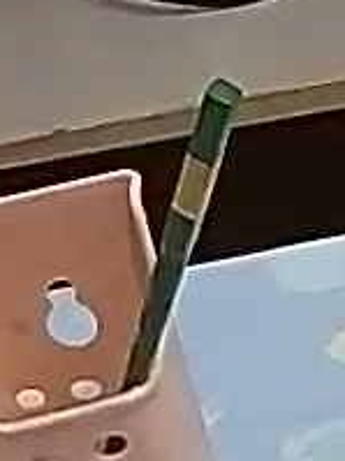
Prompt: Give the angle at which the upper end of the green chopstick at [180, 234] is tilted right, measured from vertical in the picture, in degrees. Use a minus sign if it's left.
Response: 16

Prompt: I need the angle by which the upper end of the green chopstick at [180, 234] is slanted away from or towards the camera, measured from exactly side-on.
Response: 47° towards.

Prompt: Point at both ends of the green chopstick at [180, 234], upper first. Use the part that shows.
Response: [225, 80] and [135, 387]

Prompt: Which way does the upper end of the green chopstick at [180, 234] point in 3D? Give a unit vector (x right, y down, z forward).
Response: x=0.19, y=-0.66, z=-0.73

